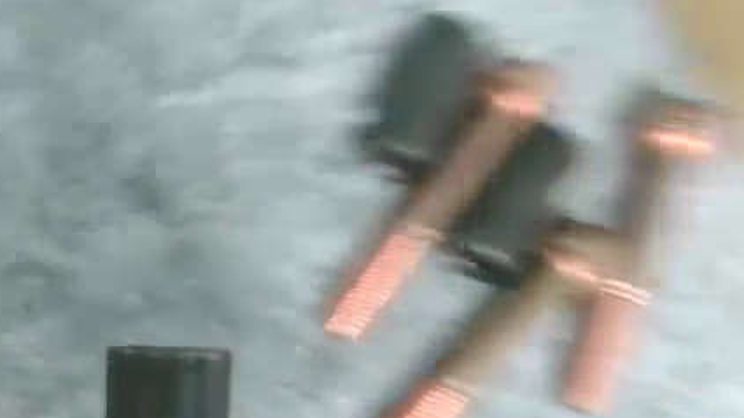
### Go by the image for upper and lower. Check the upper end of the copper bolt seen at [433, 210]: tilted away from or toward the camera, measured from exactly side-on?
away from the camera

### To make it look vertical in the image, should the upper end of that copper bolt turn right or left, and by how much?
turn it left by 38 degrees

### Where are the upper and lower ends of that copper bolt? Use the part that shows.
[545, 68] and [334, 336]

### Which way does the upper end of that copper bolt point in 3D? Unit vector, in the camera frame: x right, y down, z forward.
x=0.60, y=-0.77, z=0.22

